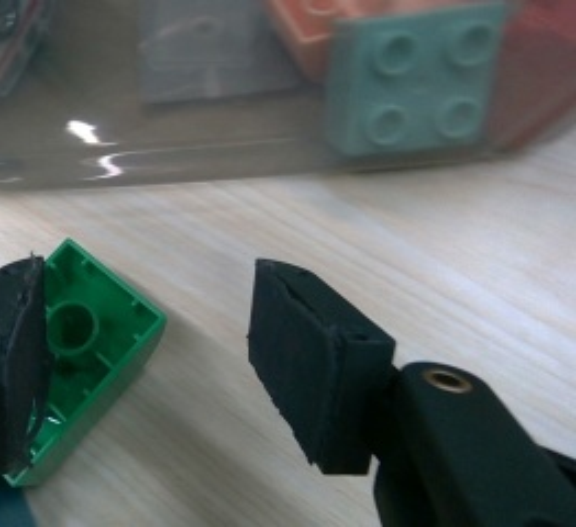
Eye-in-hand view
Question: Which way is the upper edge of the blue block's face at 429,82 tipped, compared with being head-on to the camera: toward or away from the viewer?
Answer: toward the viewer

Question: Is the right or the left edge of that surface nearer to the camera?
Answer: the left edge

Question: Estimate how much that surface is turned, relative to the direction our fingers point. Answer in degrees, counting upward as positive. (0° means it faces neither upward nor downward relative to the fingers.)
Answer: -12

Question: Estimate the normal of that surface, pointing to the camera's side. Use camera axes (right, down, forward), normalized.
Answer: (0.20, 0.49, -0.85)

